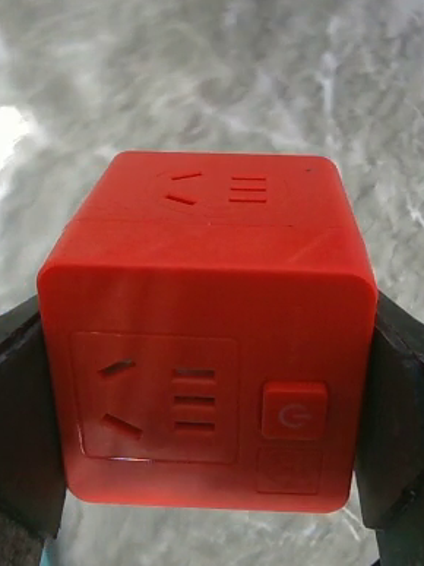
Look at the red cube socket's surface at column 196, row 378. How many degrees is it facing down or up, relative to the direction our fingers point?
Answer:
28° up
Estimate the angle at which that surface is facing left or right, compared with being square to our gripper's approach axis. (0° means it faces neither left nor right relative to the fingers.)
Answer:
2° left
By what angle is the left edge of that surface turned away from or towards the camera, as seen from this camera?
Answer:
7° away
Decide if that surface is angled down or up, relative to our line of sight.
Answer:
down
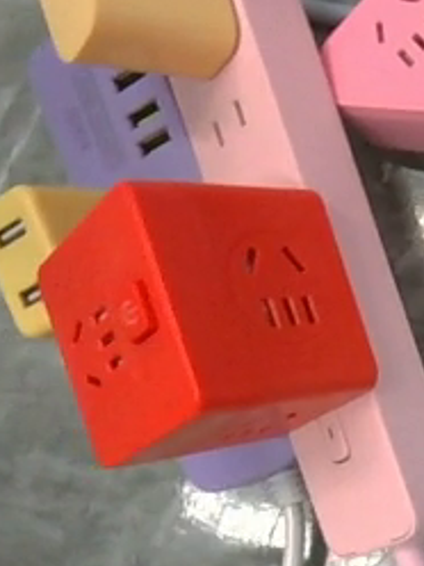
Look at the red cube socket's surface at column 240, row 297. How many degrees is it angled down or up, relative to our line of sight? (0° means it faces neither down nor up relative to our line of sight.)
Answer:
26° up
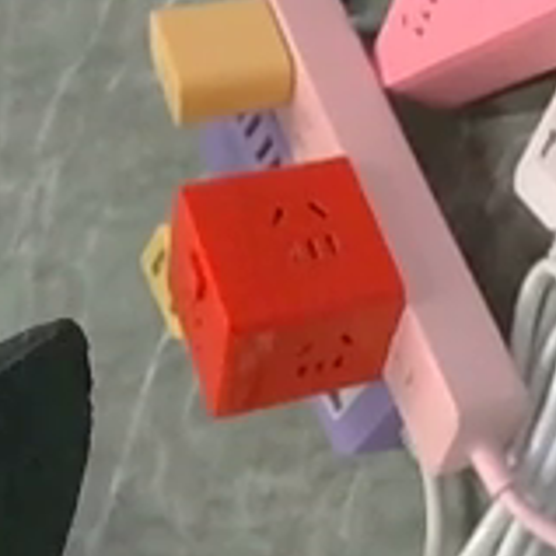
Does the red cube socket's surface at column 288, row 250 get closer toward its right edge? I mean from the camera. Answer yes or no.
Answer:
no
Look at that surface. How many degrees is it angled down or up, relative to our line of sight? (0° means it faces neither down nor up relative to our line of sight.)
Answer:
34° up
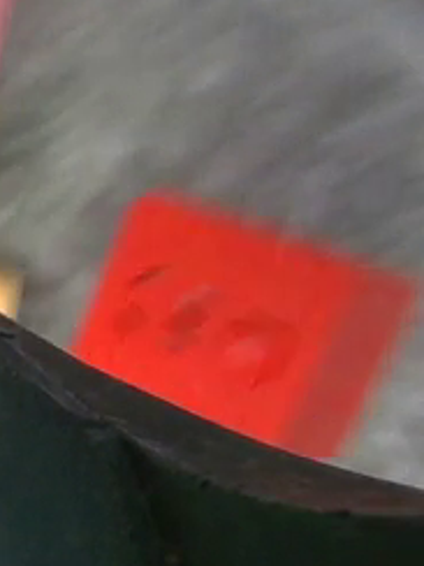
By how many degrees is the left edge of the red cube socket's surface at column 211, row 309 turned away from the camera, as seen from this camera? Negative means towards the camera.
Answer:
24
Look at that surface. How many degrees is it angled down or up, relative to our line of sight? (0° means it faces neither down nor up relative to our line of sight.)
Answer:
1° up
